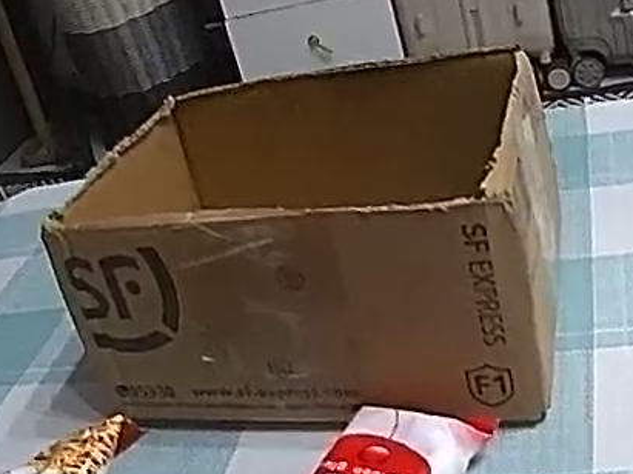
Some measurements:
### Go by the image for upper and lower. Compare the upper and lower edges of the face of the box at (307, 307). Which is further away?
Lower.

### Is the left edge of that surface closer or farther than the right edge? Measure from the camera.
Farther.

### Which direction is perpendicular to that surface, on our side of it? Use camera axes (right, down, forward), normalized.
(-0.29, 0.50, -0.81)

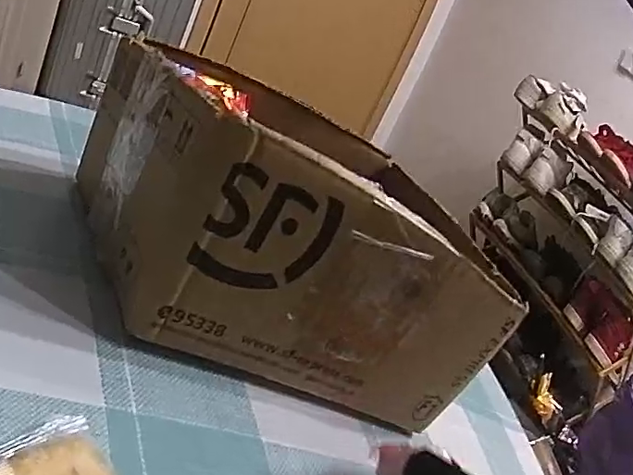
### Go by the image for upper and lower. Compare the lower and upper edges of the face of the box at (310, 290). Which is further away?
Lower.

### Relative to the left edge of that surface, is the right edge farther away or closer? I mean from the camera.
Farther away.

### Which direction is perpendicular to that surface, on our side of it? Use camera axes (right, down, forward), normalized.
(0.35, 0.50, -0.79)

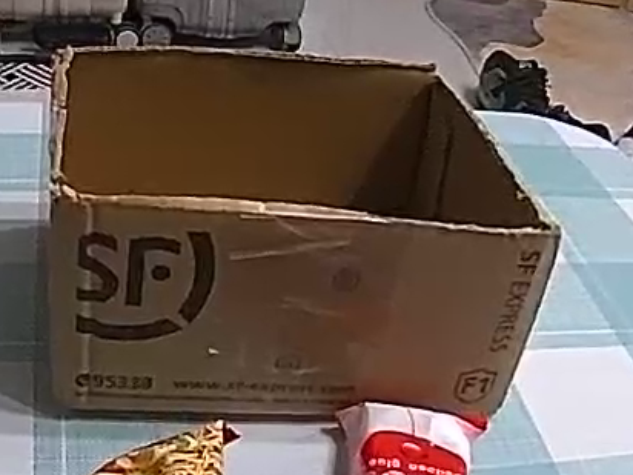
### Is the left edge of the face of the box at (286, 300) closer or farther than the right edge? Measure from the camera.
Closer.

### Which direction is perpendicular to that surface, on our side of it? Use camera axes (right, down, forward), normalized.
(0.15, 0.54, -0.83)

